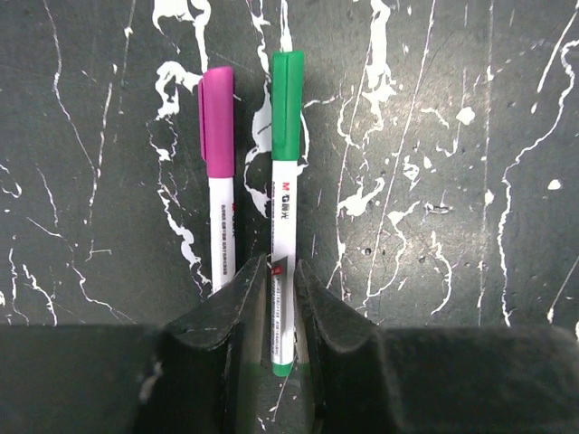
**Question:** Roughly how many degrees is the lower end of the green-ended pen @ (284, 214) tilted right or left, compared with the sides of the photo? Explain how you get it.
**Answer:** Ends: lower (282, 375); upper (287, 51)
Result: 1 degree left

